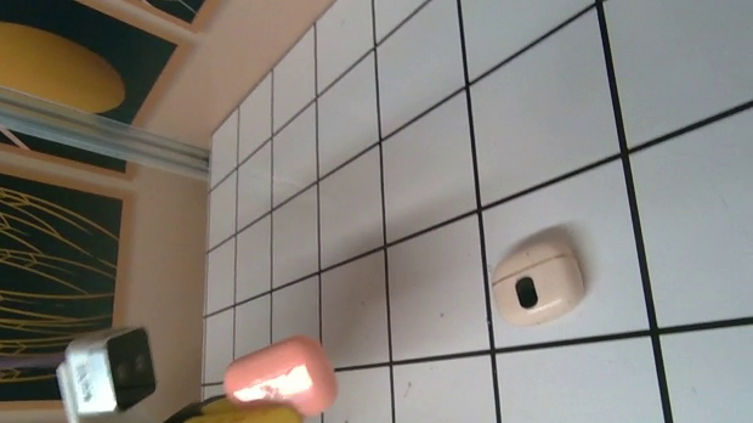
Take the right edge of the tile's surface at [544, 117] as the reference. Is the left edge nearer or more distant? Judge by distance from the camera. more distant
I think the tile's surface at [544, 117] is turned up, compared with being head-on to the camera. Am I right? yep
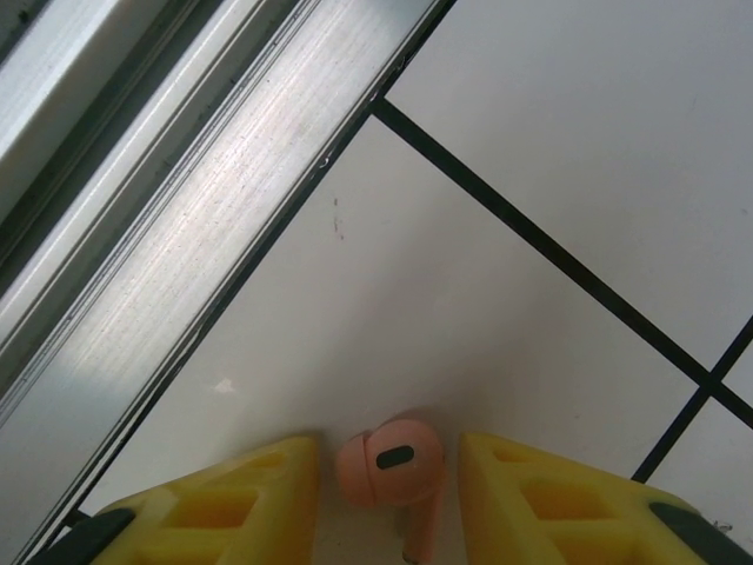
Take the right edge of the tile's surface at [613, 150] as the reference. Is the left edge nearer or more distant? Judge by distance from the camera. nearer
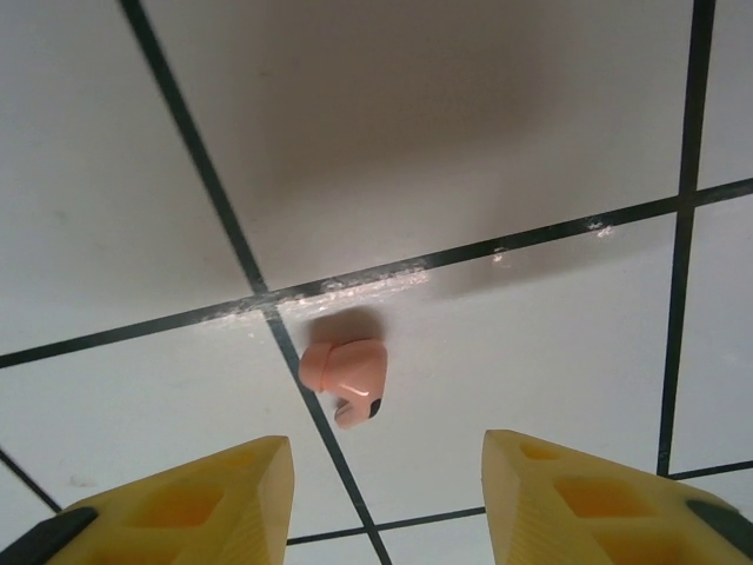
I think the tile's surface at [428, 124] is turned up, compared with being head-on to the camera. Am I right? nope
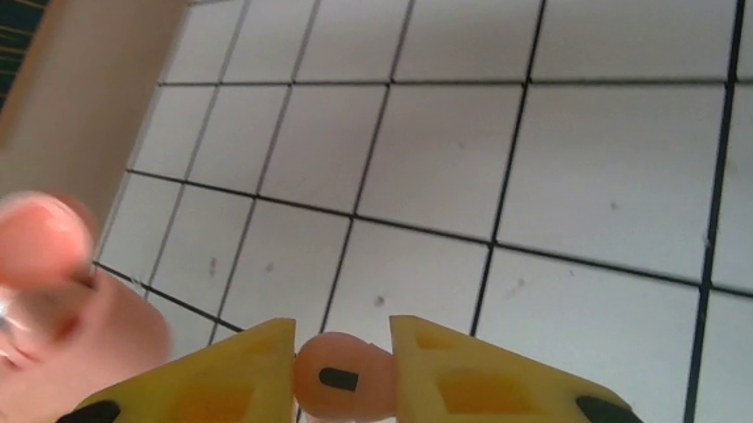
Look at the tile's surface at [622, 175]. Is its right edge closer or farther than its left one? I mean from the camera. closer
